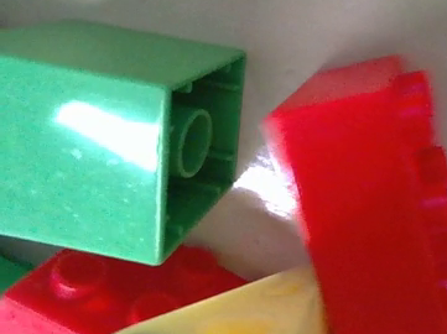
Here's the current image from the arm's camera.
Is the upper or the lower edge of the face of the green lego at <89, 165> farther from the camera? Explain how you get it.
Normal (right, down, forward): [-0.38, 0.38, -0.84]
Result: The lower edge.
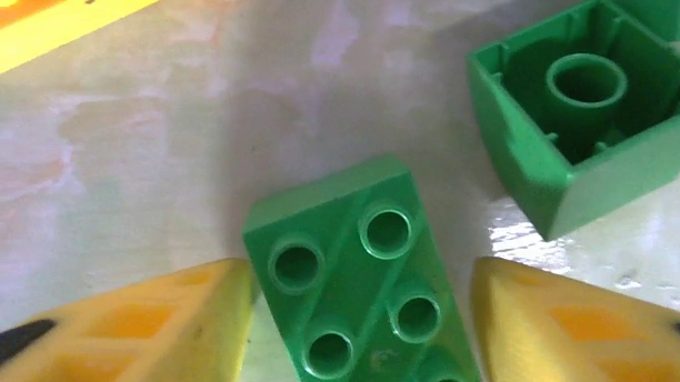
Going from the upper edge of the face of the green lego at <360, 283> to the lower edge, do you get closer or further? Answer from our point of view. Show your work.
Normal (right, down, forward): [0.06, 0.23, -0.97]
Result: Further.
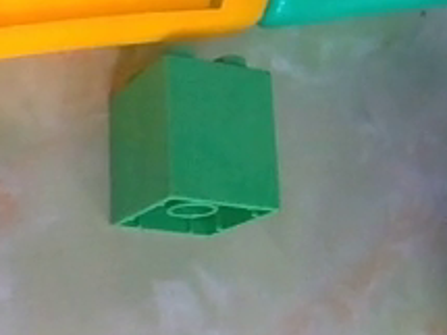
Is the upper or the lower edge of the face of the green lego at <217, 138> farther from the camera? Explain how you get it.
Normal (right, down, forward): [0.55, -0.29, -0.78]
Result: The upper edge.
